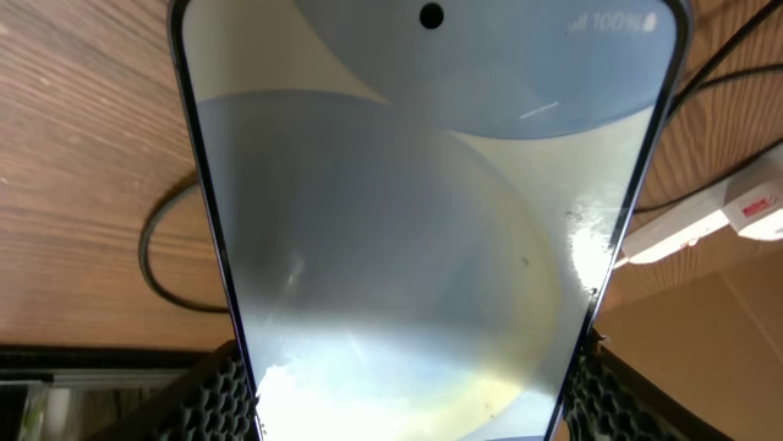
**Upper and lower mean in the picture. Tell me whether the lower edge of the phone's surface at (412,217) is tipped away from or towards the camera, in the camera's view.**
Away from the camera

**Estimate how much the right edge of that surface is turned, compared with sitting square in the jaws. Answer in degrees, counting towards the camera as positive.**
0

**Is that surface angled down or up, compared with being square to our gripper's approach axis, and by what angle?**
1 degree down

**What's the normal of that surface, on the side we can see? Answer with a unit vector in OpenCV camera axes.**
x=0.00, y=0.45, z=-0.89

